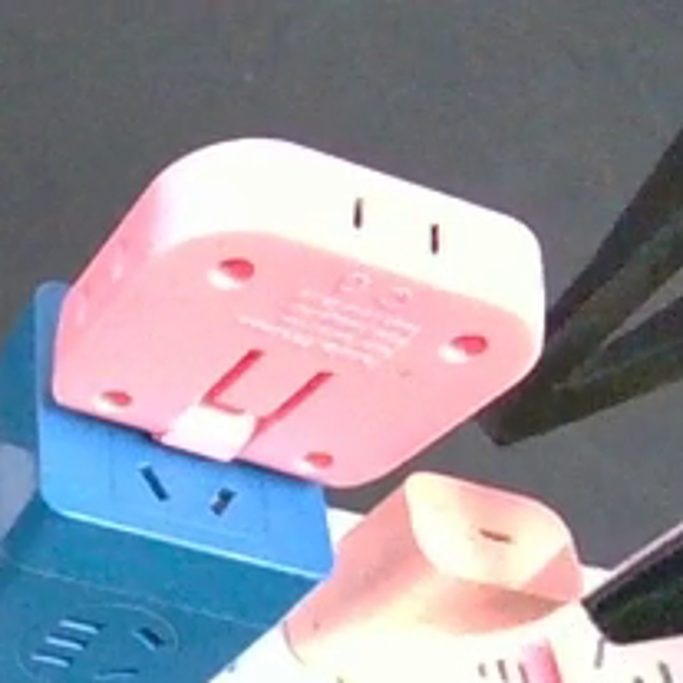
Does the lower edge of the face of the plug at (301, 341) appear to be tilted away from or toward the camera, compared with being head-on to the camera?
away

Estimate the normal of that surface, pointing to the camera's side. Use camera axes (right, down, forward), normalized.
(0.03, 0.77, -0.64)

